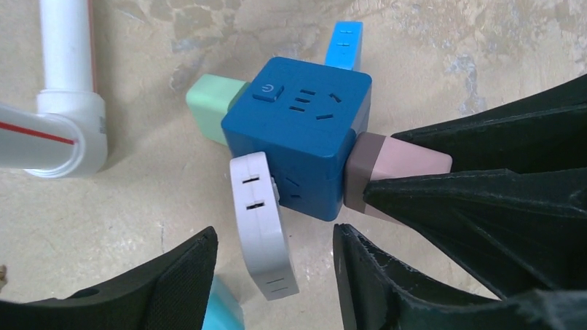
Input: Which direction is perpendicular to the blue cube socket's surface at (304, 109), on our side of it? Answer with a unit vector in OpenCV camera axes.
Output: (-0.08, -0.57, -0.82)
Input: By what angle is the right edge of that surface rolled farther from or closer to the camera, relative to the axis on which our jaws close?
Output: closer to the camera by 5°
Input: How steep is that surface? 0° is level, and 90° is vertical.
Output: 37°
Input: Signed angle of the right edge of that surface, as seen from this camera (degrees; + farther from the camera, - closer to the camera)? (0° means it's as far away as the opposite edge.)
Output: -4
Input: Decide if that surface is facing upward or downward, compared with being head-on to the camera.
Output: upward
